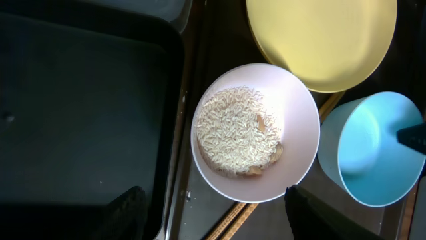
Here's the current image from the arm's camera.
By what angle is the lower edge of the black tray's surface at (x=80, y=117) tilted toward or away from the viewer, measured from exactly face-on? Away by 3 degrees
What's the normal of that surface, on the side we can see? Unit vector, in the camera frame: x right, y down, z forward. (0.24, 0.06, -0.97)
